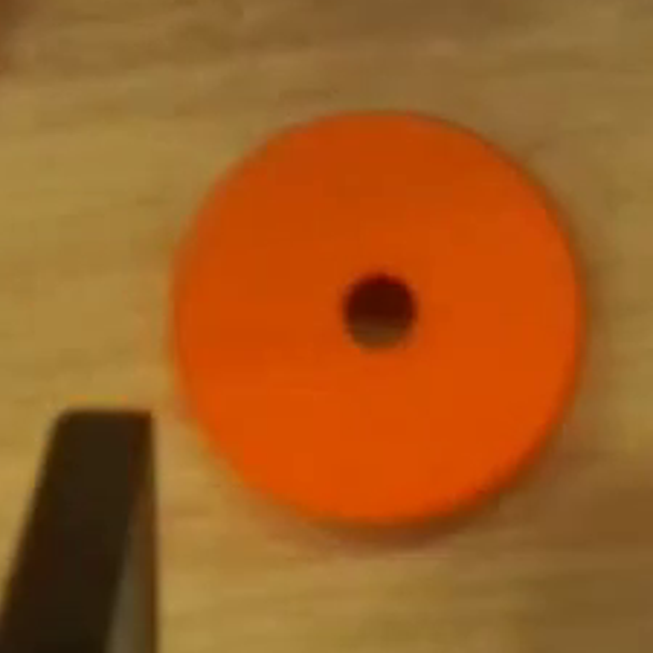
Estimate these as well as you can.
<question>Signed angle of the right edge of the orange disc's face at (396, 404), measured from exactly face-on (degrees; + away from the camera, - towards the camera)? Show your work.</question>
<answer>Normal (right, down, forward): (0.02, -0.02, -1.00)
Result: 3</answer>
